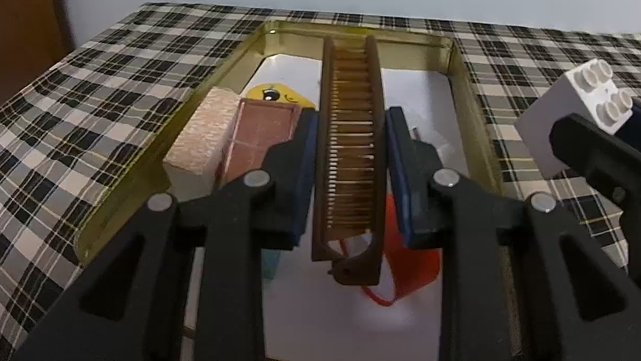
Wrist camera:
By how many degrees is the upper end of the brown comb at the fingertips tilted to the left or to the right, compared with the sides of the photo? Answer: 2 deg right.
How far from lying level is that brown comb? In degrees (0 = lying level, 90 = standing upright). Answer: 27 deg.
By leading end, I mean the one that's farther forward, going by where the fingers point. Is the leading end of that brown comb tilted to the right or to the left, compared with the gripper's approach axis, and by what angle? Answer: 2 deg right.
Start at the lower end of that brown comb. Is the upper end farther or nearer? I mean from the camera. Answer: Farther.
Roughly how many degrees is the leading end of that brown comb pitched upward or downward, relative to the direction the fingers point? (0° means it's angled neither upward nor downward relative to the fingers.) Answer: 36 deg up.
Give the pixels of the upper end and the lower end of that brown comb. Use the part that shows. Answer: <352, 36> and <343, 284>
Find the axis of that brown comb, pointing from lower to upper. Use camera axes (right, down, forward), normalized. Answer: x=0.07, y=-0.97, z=0.21
